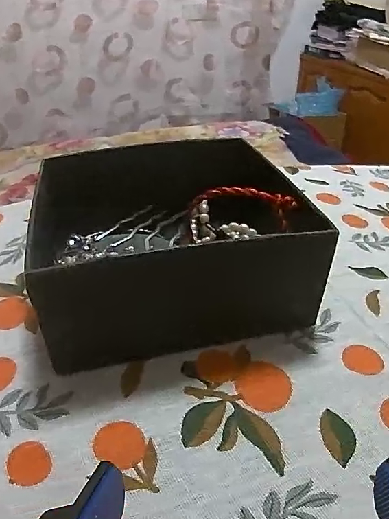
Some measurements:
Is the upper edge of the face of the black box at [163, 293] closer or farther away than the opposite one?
Closer
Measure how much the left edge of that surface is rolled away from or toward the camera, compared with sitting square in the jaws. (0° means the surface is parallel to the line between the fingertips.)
20° toward the camera
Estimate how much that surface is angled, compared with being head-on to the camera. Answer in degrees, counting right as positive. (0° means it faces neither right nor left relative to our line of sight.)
15
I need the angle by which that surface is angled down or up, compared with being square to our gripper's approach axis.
35° down
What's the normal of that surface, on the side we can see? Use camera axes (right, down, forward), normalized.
[0.25, 0.56, -0.79]
